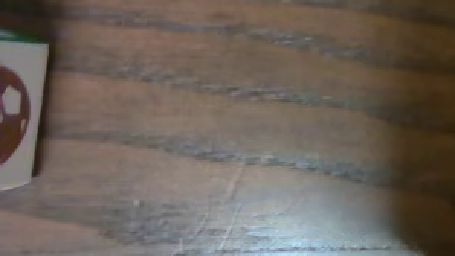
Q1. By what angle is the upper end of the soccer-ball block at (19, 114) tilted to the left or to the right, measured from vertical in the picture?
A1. To the right by 4°

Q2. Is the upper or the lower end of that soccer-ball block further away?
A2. The lower end

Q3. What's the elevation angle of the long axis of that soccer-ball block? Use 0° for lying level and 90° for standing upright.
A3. 3°

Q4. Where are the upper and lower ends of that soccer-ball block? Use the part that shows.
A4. (24, 36) and (14, 190)

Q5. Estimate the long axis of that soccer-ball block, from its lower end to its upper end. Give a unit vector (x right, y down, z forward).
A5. (0.20, -0.95, -0.25)

